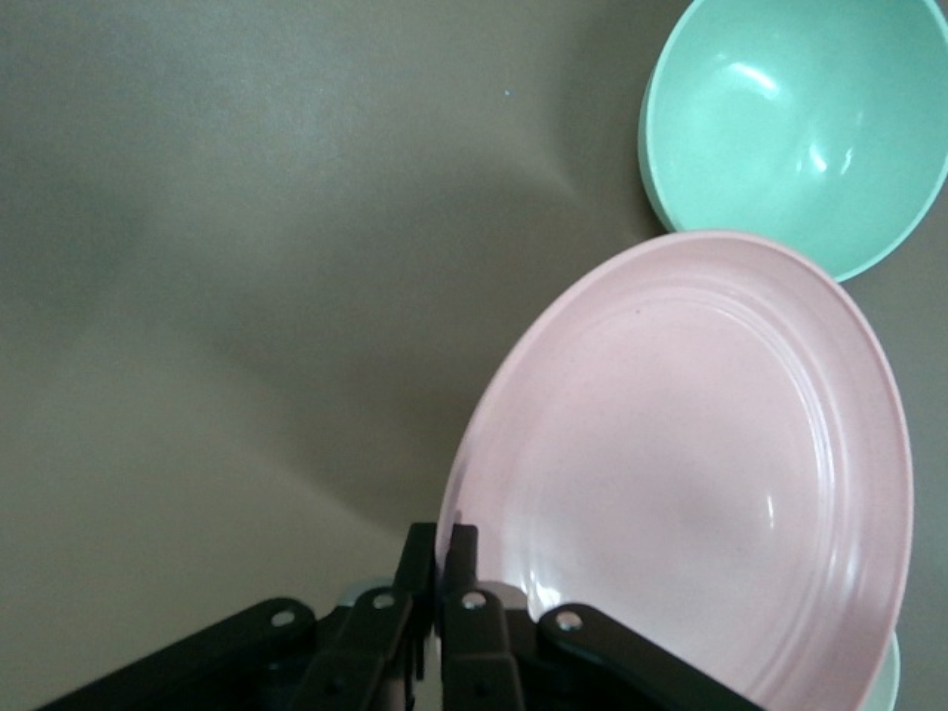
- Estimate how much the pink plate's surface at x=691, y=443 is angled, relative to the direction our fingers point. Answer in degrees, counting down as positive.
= 3
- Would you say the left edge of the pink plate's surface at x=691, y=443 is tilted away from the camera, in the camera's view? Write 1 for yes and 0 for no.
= 0
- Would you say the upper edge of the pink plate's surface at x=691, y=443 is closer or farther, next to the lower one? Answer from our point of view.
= Closer.
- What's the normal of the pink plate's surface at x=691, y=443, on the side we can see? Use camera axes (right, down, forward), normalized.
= [0.23, 0.12, -0.96]
